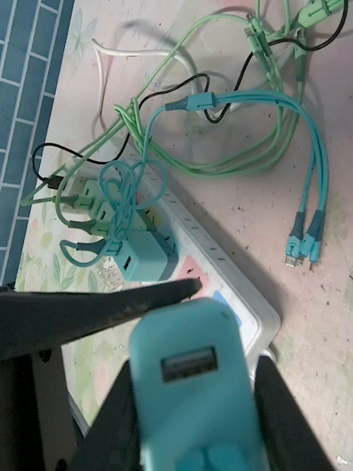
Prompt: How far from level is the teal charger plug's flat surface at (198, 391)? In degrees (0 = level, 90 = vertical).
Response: 50°

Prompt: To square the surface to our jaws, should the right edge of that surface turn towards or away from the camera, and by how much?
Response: turn it towards the camera by 3°

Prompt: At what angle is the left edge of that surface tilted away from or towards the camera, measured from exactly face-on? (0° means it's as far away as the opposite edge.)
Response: towards by 5°

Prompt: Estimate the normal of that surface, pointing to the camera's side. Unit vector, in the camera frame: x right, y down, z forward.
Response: (0.02, -0.11, -0.99)

